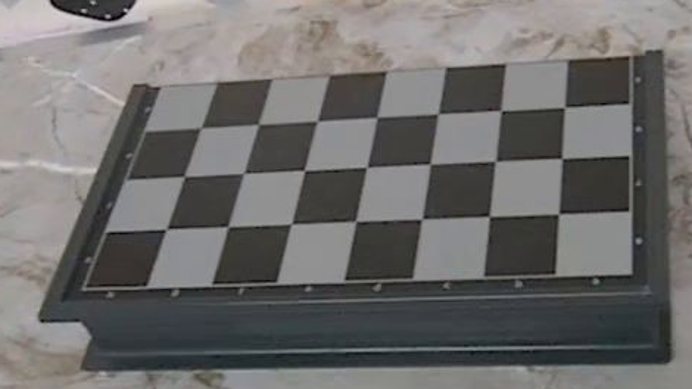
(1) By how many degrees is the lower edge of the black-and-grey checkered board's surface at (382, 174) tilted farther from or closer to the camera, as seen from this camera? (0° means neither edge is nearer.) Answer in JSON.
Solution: {"direction": "closer", "degrees": 43}
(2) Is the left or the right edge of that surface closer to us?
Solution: right
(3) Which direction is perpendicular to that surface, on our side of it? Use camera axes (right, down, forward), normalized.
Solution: x=-0.27, y=-0.64, z=-0.72
